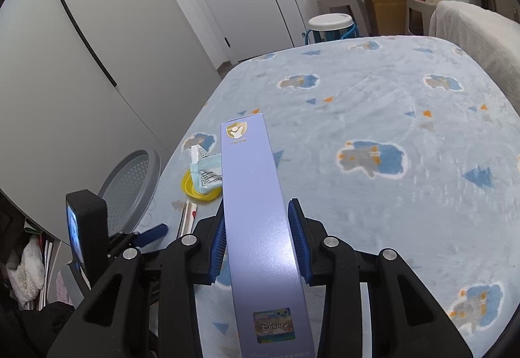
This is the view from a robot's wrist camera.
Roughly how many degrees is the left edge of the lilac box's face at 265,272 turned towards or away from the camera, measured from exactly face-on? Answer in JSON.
{"direction": "away", "degrees": 6}
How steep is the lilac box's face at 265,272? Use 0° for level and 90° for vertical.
14 degrees
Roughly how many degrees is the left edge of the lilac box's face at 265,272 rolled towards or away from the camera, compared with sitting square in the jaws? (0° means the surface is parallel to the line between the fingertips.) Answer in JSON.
{"direction": "away", "degrees": 8}
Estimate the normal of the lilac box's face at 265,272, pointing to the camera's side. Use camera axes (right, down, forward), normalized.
(-0.13, -0.56, -0.82)
